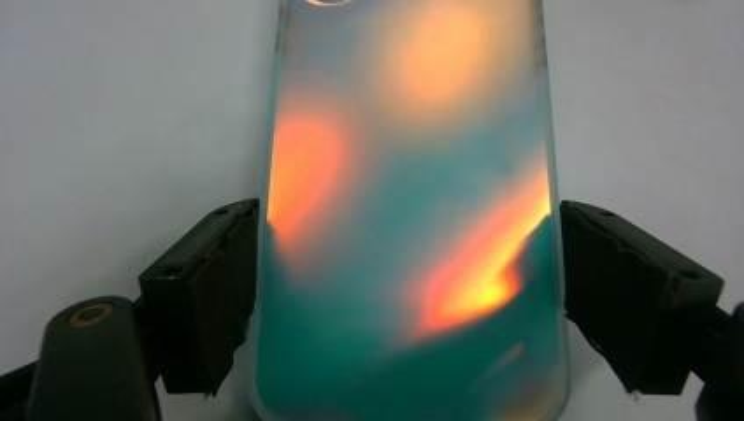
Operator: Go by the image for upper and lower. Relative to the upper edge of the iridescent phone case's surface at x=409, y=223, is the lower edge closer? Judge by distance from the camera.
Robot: yes
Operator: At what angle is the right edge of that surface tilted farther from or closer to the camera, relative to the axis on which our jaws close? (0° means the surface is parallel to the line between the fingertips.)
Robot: 1° closer
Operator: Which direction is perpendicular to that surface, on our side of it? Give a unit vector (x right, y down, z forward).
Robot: x=-0.01, y=-0.22, z=-0.98
